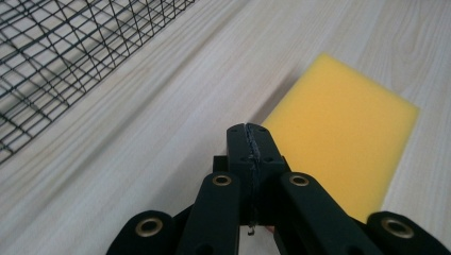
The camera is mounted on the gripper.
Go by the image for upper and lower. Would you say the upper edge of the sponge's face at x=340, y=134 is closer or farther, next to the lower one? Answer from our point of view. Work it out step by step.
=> Normal (right, down, forward): (0.11, -0.42, -0.90)
Result: Farther
